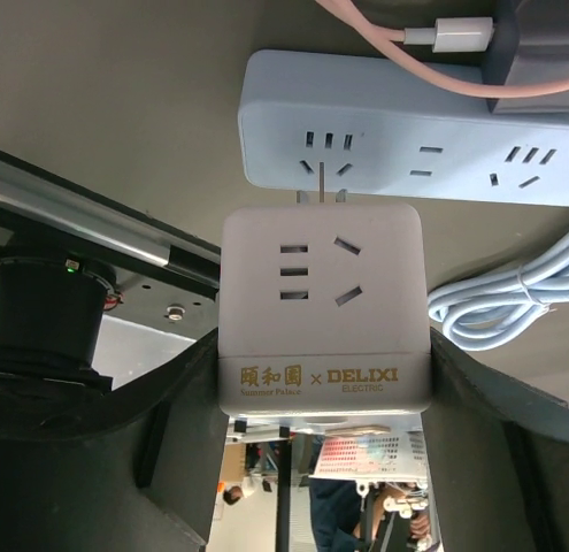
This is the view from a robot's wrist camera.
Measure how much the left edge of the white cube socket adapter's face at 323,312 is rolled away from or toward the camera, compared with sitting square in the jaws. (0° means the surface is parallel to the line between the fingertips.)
1 degree away from the camera.
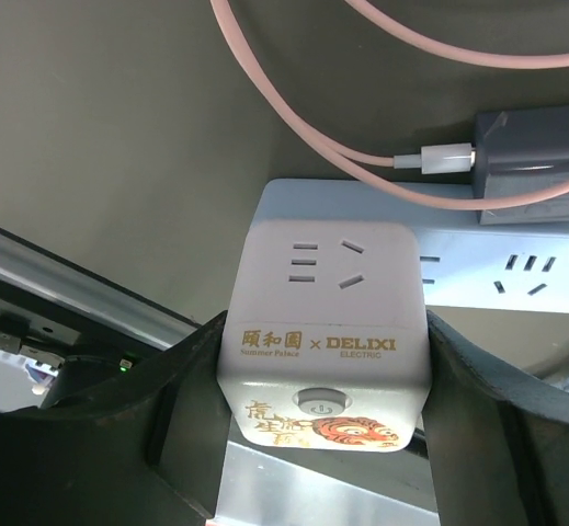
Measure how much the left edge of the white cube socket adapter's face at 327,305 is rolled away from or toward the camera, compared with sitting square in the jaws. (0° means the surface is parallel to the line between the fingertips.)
1 degree away from the camera.
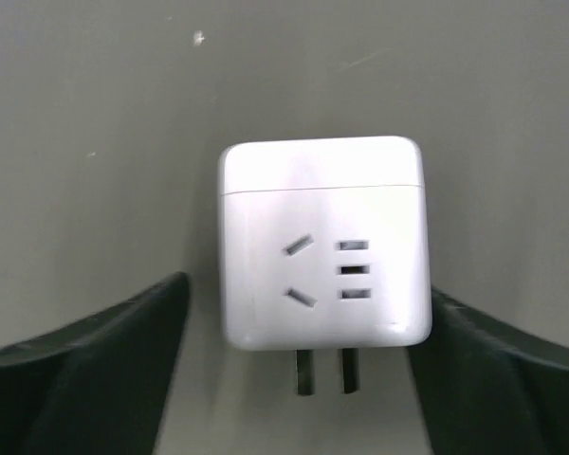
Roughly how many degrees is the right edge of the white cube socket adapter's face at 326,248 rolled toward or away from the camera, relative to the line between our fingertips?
5 degrees toward the camera.
